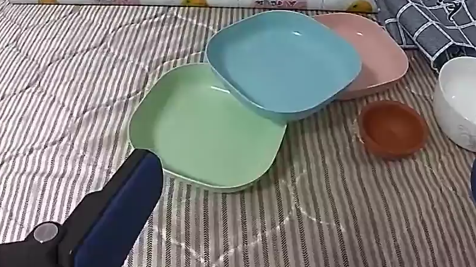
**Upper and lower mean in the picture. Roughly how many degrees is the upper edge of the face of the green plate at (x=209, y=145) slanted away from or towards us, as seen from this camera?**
34° away from us

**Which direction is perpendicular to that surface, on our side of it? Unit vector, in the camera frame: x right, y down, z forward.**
x=-0.03, y=-0.59, z=-0.81

